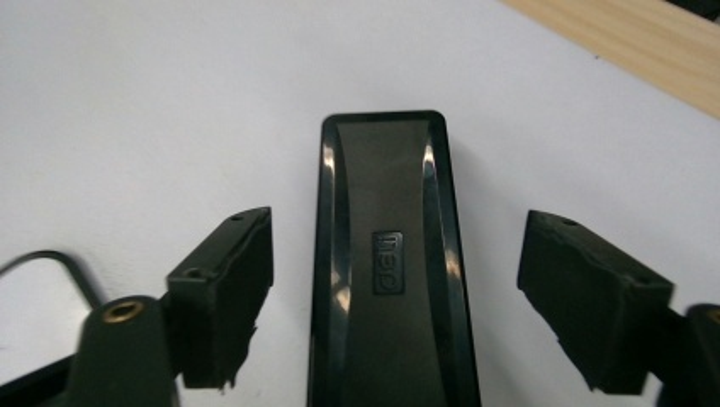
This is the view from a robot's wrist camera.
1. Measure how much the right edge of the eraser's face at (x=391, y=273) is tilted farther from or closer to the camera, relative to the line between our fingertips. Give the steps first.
Normal (right, down, forward): (-0.07, -0.42, -0.90)
Line between the fingertips: (1.00, 0.01, 0.01)
Result: 5 degrees closer to the camera.
